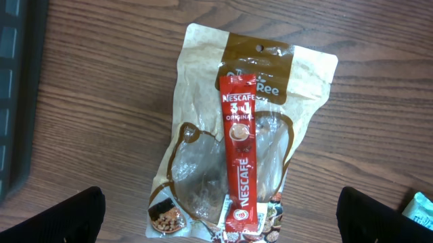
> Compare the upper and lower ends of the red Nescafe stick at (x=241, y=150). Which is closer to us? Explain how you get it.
Ends: upper (x=236, y=75); lower (x=246, y=231)
Axis, lower to upper (right, down, forward): (-0.08, -0.99, -0.12)
Result: Upper.
